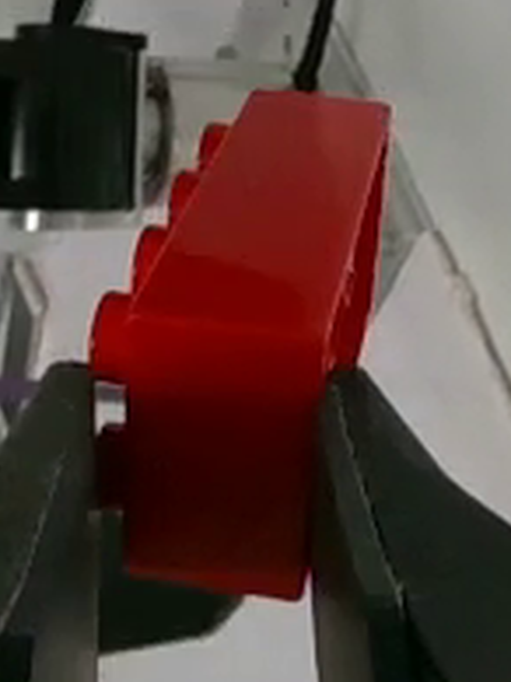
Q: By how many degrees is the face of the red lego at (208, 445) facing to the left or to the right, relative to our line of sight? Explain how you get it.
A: Normal (right, down, forward): (-0.10, 0.35, -0.93)
Result: left by 8 deg
